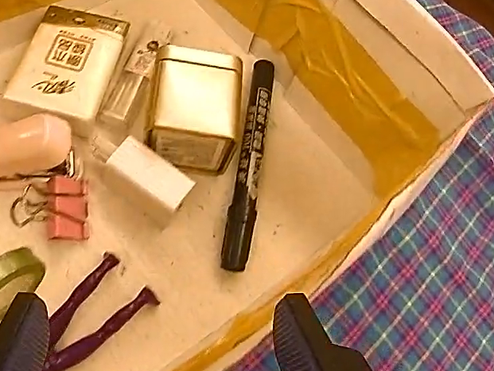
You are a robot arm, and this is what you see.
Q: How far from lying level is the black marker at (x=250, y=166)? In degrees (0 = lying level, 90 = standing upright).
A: 2°
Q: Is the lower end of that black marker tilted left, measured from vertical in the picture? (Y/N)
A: Y
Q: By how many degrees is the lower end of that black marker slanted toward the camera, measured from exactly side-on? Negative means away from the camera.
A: 30
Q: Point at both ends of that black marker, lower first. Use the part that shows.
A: (x=231, y=271) and (x=265, y=59)
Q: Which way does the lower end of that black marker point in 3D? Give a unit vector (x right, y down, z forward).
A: x=-0.15, y=0.89, z=-0.44
